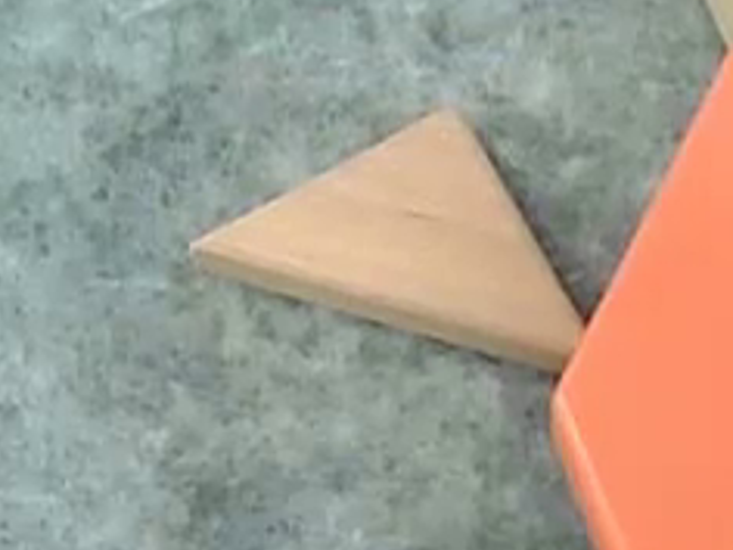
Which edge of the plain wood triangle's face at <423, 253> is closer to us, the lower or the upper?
lower
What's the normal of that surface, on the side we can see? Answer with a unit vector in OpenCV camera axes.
x=-0.02, y=-0.36, z=-0.93
